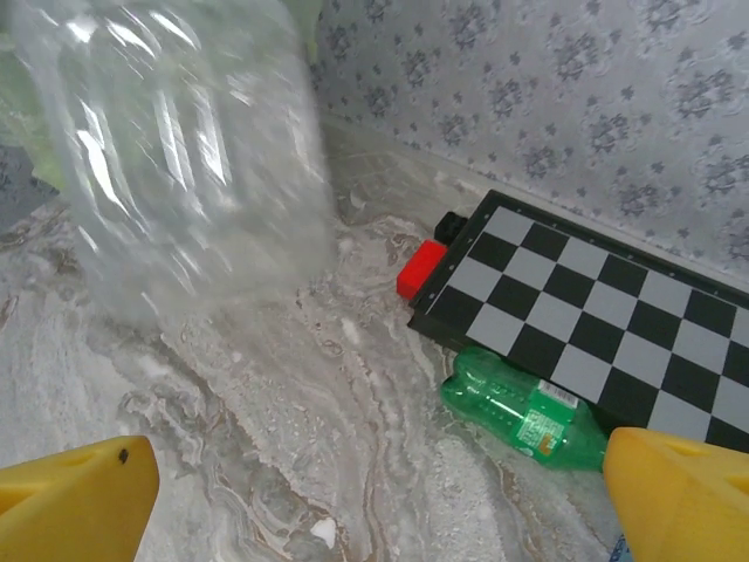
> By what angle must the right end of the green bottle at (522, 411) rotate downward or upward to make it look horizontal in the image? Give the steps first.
Ends: right (607, 457); left (448, 372)
Result: turn it 28 deg up
